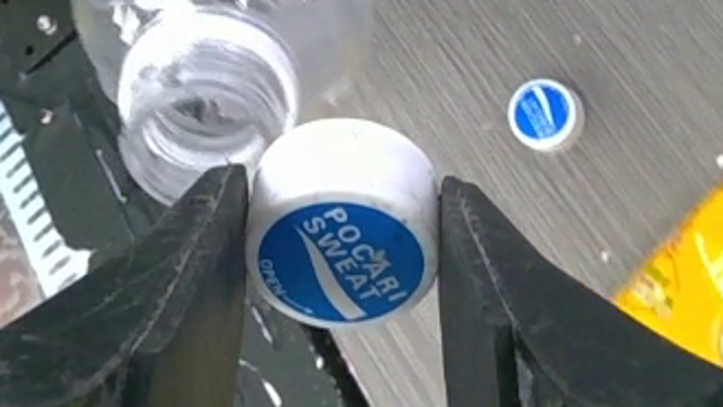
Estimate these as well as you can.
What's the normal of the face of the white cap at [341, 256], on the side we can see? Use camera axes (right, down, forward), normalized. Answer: x=-0.02, y=0.56, z=-0.83
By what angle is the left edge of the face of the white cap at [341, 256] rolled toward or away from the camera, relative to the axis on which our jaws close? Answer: 1 degree away from the camera
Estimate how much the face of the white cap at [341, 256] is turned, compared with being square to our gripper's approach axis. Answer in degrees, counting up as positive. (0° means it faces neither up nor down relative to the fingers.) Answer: 24
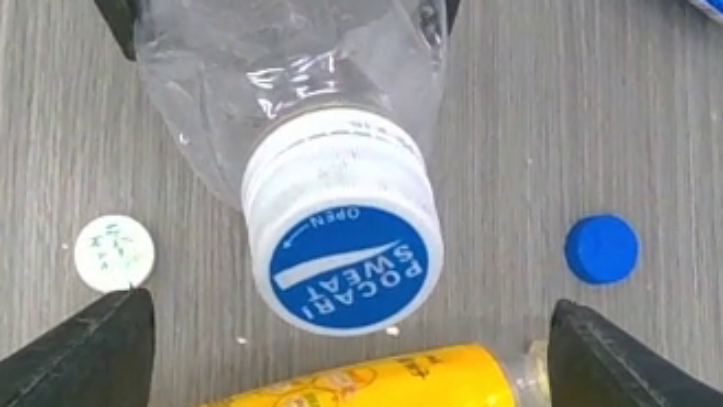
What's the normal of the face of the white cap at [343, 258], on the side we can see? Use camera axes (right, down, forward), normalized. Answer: x=0.11, y=0.61, z=-0.78
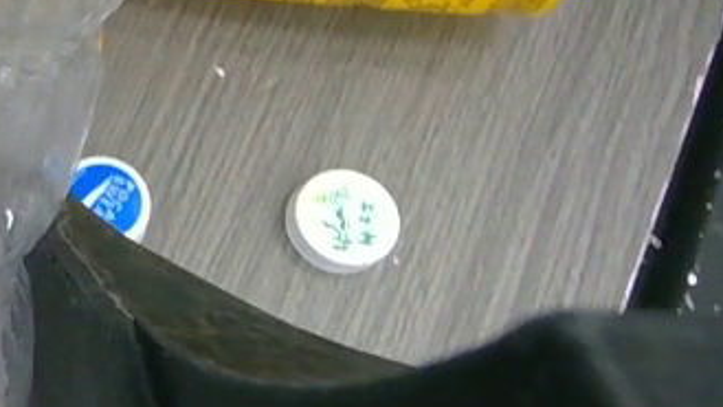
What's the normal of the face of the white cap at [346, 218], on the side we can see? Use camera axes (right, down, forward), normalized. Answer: x=0.26, y=-0.26, z=-0.93
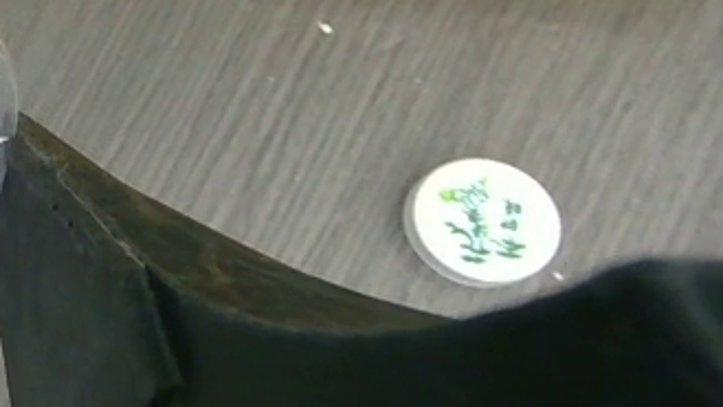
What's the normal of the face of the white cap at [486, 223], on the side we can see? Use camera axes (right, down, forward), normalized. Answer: x=0.10, y=-0.16, z=-0.98
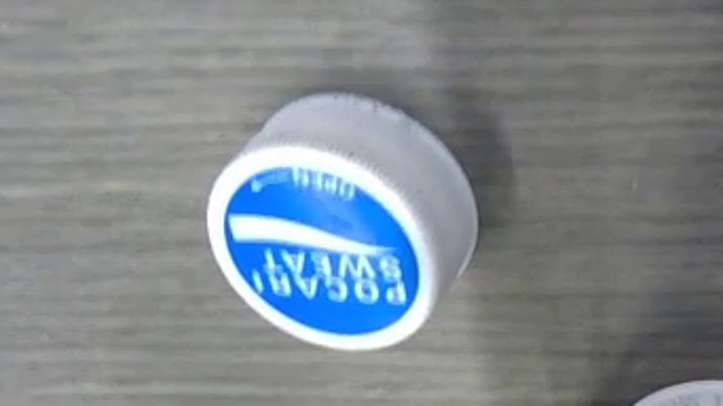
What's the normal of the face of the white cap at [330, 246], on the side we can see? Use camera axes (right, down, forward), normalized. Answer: x=-0.37, y=0.45, z=-0.81
